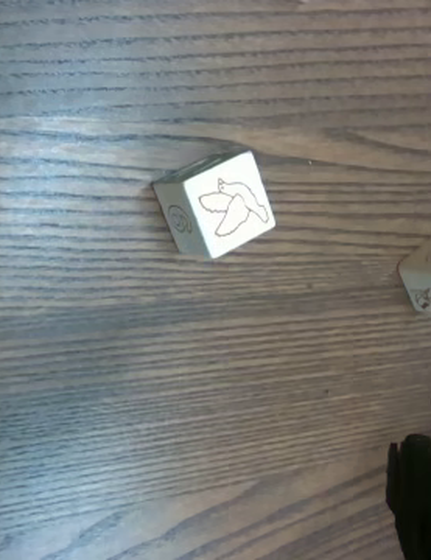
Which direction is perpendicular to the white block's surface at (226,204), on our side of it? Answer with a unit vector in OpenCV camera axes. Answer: (0.47, 0.15, -0.87)
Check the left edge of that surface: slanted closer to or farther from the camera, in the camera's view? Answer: Closer to the camera
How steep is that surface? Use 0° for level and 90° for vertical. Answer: 0 deg
